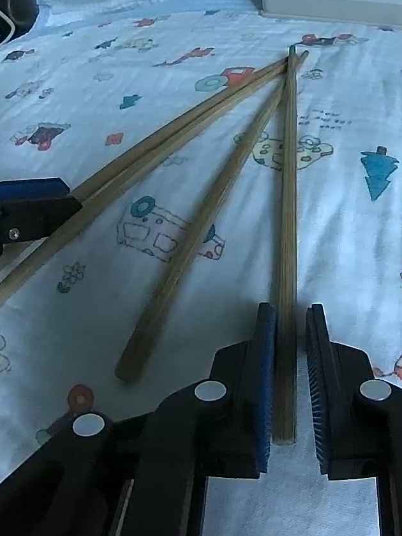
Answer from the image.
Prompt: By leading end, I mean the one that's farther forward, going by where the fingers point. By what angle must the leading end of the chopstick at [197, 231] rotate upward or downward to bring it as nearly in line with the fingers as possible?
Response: turn it 35 deg downward

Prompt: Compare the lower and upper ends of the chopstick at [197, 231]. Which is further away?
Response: the upper end

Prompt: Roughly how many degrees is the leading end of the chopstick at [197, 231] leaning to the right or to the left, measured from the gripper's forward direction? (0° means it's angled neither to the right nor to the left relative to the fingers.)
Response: 20 deg to the right

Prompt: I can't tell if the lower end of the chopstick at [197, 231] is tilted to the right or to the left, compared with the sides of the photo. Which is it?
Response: to the left

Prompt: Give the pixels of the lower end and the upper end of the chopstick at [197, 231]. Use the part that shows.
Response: [121, 379] and [281, 85]

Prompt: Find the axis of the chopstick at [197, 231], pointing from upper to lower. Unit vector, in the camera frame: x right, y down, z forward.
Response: [-0.40, 0.80, -0.44]

